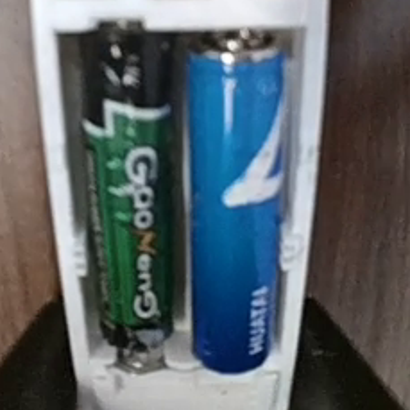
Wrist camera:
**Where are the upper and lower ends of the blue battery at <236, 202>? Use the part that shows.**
<237, 31> and <231, 373>

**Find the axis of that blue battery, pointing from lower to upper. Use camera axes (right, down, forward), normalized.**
(-0.01, -0.87, -0.50)

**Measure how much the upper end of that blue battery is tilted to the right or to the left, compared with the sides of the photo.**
1 degree to the right

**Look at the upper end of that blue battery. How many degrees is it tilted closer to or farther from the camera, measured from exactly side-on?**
33 degrees closer to the camera

